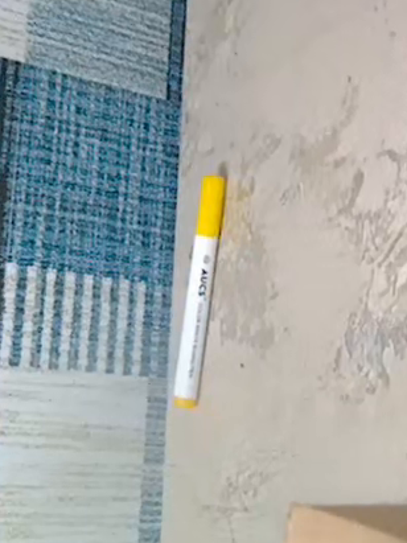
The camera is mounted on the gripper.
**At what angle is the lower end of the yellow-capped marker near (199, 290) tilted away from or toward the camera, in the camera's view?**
6° away.

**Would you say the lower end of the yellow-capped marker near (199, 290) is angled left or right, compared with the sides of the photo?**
Left.

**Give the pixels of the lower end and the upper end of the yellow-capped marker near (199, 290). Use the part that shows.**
(183, 407) and (216, 174)

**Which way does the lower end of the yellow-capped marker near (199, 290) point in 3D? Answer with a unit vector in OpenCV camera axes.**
[-0.15, 0.99, 0.08]

